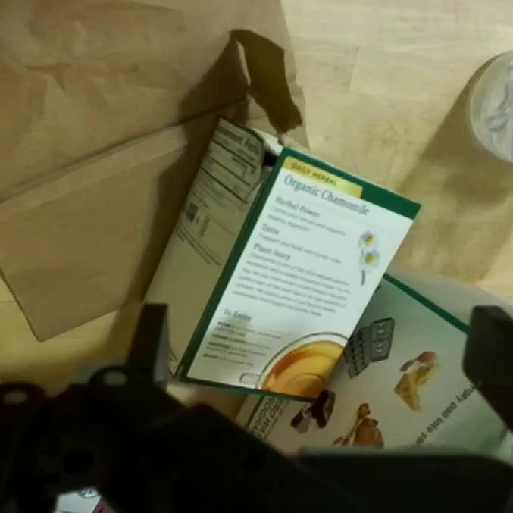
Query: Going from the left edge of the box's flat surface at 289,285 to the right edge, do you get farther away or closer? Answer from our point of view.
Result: Farther away
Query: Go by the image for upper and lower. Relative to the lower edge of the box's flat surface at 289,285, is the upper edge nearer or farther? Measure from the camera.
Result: Nearer
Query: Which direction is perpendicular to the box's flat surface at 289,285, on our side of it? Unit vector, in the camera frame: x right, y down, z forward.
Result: [0.42, 0.37, -0.83]
